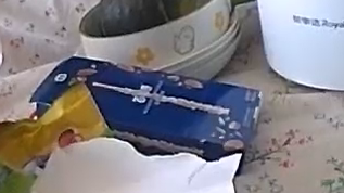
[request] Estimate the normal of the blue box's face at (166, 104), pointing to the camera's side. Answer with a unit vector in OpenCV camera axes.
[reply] x=0.10, y=-0.86, z=-0.50
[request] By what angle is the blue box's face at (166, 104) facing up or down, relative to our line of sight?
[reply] Up by 59°.
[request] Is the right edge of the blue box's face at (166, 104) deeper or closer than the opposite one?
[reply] Deeper.
